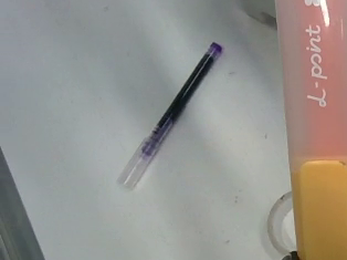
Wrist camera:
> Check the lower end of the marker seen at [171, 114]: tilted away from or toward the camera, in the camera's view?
Toward
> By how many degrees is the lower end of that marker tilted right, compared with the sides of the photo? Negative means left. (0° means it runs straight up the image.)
-33
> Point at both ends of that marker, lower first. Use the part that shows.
[124, 186] and [218, 44]
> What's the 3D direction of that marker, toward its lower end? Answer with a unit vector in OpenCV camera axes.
[-0.54, 0.84, -0.11]
